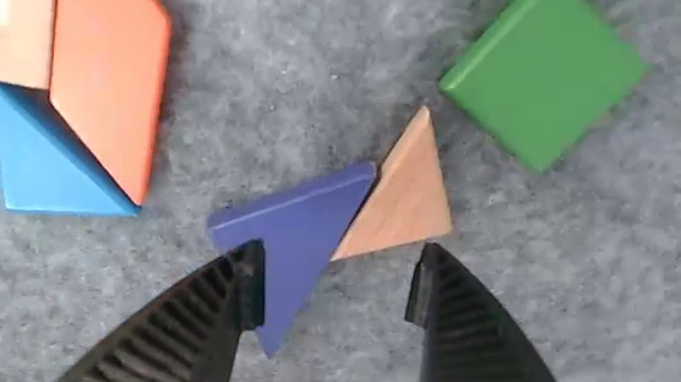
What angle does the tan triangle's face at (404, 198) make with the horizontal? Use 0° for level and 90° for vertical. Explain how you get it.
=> Normal (right, down, forward): (0.07, 0.42, -0.90)
Up: (0.09, 0.41, -0.91)
Result: 1 deg
